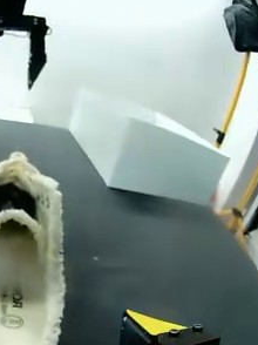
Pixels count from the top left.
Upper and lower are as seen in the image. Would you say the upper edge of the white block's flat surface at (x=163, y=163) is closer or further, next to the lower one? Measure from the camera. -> closer
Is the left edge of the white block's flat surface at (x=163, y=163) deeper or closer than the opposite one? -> closer
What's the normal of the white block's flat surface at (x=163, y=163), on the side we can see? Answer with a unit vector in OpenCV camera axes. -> [0.37, 0.46, -0.81]
